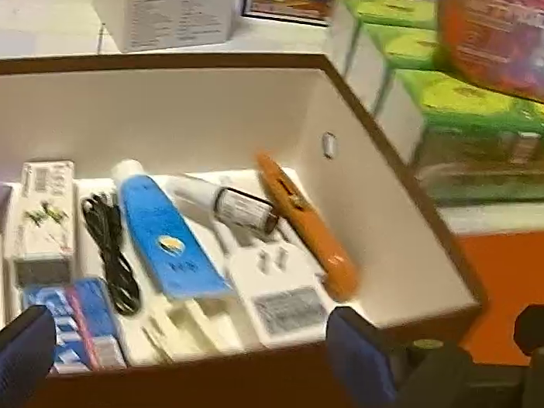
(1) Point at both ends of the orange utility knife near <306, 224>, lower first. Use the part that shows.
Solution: <356, 293> and <256, 155>
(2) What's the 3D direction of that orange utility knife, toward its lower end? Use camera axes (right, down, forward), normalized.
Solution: x=0.48, y=0.67, z=-0.57
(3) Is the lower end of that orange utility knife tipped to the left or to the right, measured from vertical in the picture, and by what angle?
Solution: 36 deg right
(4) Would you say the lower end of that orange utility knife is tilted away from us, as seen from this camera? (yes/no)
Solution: No
